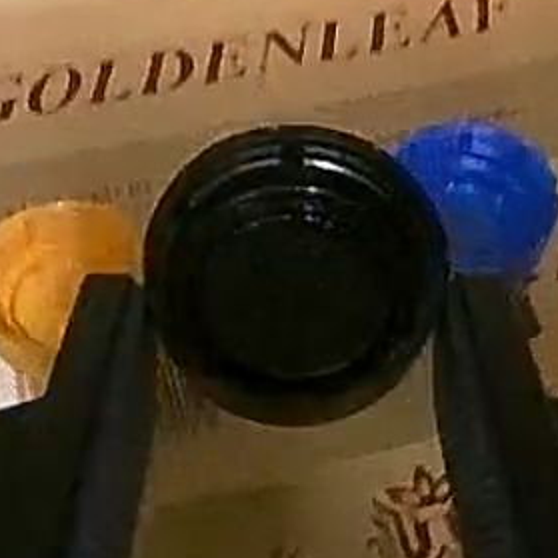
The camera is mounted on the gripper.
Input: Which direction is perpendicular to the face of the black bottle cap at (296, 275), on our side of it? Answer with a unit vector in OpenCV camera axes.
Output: x=0.08, y=-0.11, z=-0.99
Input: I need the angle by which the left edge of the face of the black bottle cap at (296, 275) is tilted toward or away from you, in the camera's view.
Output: Toward by 5 deg.
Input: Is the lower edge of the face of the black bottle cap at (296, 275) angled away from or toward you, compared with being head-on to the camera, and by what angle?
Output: Toward by 6 deg.
